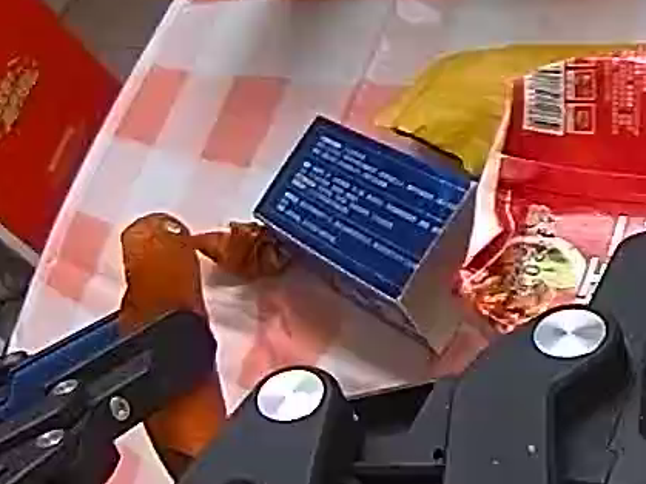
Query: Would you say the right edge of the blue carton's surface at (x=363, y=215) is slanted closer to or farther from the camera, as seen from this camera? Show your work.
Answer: Normal (right, down, forward): (-0.64, -0.45, -0.63)
Result: Closer
